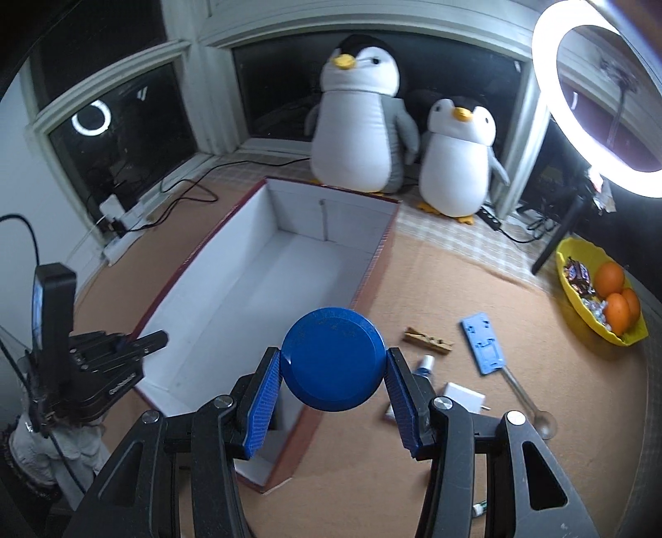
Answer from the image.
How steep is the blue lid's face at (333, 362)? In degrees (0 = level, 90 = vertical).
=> 20 degrees
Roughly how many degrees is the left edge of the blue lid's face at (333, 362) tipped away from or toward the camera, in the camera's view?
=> away from the camera by 3 degrees
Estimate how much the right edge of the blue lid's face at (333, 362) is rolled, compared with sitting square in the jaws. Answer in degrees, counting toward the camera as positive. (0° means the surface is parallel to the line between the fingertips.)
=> 3
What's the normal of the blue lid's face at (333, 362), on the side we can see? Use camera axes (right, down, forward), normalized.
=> [-0.06, -0.32, -0.95]
